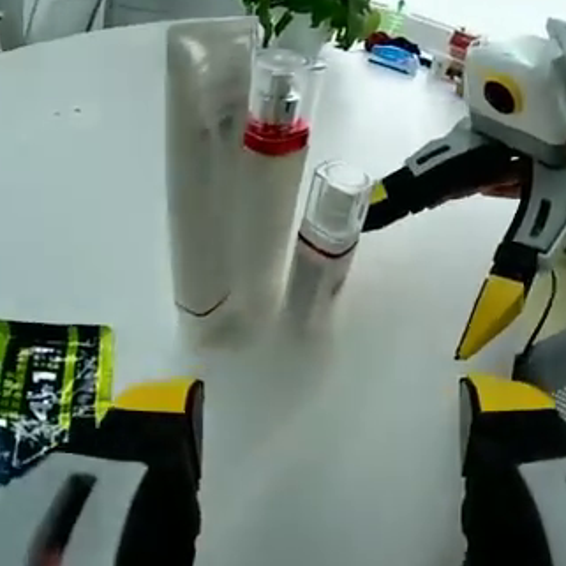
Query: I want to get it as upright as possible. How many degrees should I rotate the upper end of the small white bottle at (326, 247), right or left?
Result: turn it right by 4°
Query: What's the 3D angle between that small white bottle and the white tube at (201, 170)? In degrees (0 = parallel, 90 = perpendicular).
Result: 5°
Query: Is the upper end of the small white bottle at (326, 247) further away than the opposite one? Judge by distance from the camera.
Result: no
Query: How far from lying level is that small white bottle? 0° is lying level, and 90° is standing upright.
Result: 83°
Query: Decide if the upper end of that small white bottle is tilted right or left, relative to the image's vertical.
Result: right
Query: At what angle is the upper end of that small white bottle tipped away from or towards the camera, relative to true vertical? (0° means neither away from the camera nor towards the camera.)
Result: away from the camera by 6°
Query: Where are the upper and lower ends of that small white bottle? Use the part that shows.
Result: (345, 162) and (307, 332)
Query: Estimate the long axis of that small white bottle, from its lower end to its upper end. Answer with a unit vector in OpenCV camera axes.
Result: [0.12, -0.76, -0.64]
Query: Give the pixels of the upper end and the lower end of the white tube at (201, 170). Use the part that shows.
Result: (213, 15) and (204, 325)
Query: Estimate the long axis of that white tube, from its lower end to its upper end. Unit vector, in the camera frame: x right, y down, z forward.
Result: [0.12, -0.69, -0.71]
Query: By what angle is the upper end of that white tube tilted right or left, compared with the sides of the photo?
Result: right by 2°
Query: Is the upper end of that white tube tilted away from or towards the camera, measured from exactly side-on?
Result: towards the camera
